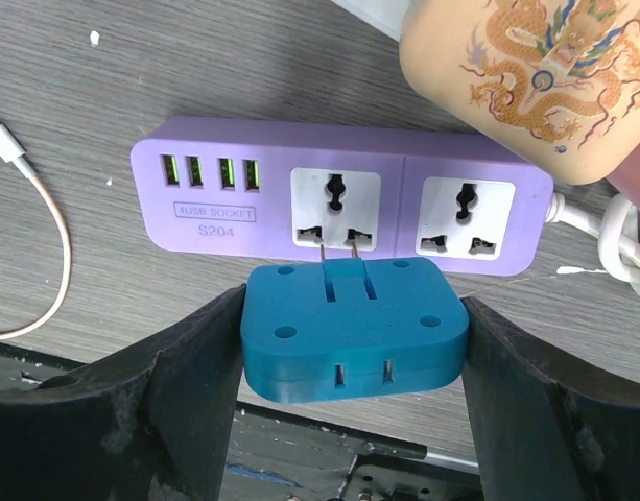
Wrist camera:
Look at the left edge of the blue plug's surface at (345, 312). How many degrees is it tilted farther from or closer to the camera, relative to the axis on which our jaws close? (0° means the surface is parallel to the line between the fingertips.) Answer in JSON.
{"direction": "closer", "degrees": 1}
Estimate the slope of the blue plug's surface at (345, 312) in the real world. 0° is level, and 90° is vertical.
88 degrees.
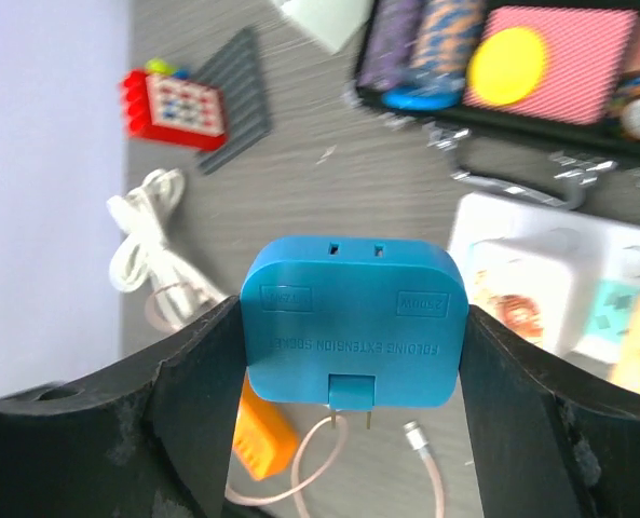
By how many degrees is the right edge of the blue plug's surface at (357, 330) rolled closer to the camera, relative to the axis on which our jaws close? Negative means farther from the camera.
2
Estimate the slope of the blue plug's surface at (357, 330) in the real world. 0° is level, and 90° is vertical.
44 degrees.
